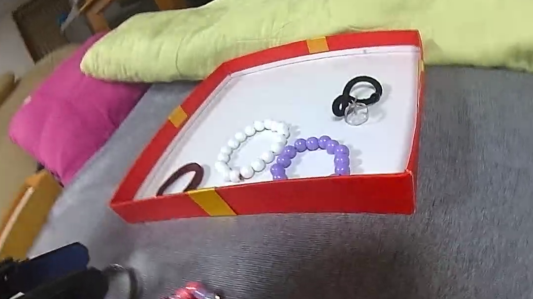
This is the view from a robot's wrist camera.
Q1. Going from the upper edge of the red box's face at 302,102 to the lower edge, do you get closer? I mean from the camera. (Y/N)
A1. Y

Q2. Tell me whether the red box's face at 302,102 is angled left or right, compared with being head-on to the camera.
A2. left

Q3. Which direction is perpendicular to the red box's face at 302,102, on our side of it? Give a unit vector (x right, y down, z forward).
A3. x=-0.39, y=-0.76, z=-0.51

